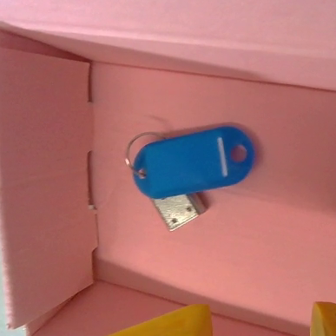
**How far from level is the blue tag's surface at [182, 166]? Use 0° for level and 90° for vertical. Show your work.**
Normal (right, down, forward): (-0.45, 0.00, -0.89)
Up: (-0.49, 0.19, -0.85)
Result: 12°

